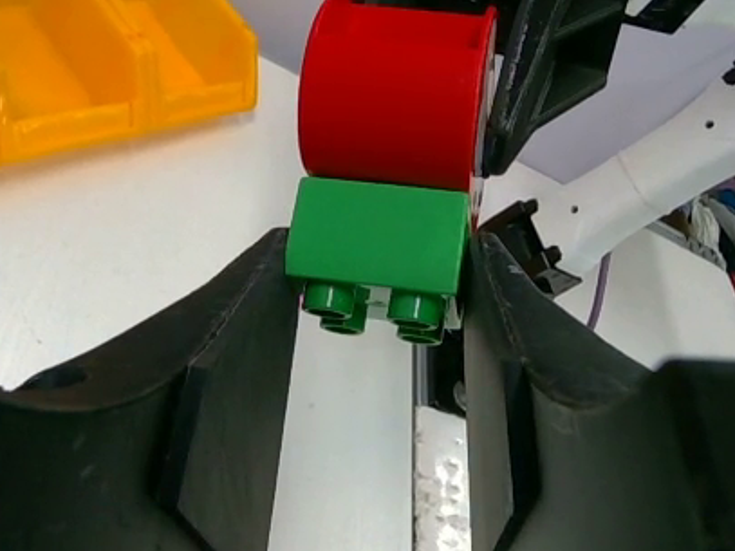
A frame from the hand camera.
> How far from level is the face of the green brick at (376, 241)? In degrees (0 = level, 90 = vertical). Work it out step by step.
Normal (right, down, forward): (-0.13, -0.06, -0.99)
Up: (0.52, -0.49, -0.69)
Result: 49 degrees
